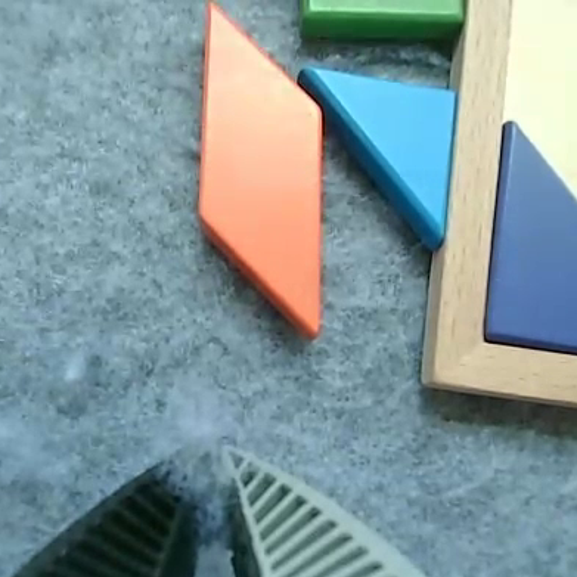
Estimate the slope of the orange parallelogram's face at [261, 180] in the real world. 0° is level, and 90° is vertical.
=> 1 degree.
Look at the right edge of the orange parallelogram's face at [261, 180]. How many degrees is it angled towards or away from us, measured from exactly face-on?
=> Away by 3 degrees.
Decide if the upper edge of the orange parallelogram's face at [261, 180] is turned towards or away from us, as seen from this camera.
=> Away.
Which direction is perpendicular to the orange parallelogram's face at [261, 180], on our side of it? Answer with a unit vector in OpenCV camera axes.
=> x=0.08, y=-0.25, z=-0.96
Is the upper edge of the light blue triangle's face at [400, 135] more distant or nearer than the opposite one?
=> More distant.
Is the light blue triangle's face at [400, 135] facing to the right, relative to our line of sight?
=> Yes.
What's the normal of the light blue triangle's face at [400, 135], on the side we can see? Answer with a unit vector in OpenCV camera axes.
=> x=0.10, y=-0.25, z=-0.96
